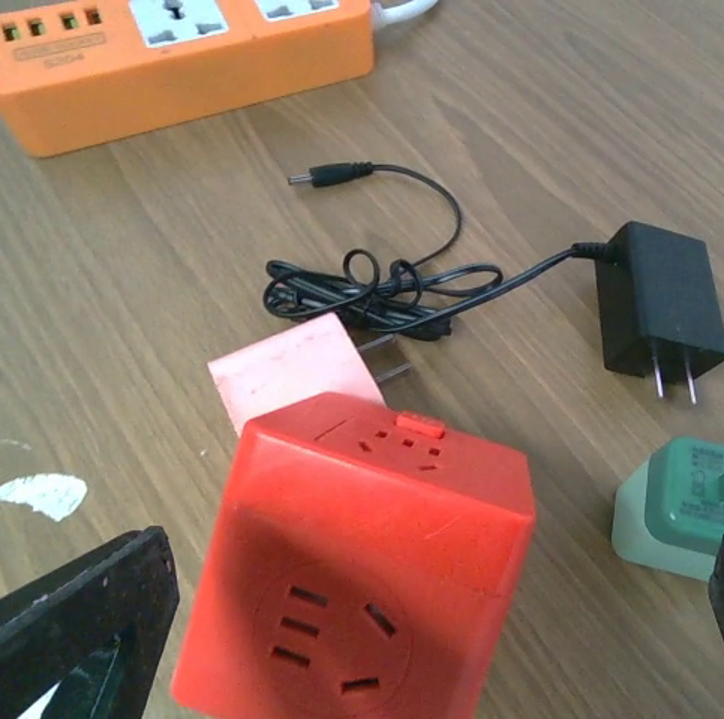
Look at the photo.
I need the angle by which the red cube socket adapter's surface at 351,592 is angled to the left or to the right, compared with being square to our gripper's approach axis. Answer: left by 2°
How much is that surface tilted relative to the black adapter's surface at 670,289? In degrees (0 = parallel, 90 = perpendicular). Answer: 35°
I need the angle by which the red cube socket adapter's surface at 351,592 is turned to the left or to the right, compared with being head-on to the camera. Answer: left by 12°
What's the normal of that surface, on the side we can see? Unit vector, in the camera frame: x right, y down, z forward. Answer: (-0.18, 0.06, -0.98)
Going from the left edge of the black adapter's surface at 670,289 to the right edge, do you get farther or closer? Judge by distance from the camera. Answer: farther
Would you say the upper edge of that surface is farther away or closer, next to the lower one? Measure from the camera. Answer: farther away
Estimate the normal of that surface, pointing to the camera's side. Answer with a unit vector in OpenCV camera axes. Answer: (0.10, -0.46, -0.88)
